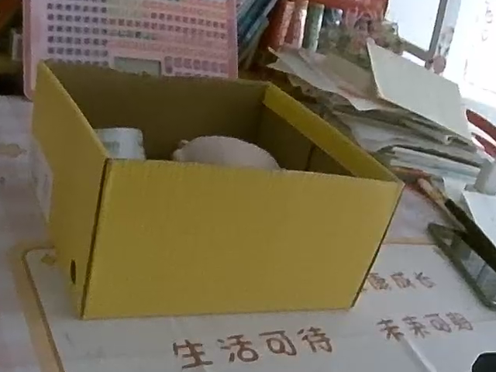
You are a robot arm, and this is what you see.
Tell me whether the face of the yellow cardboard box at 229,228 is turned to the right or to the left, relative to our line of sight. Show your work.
Normal (right, down, forward): [0.45, 0.48, -0.76]
Result: to the right

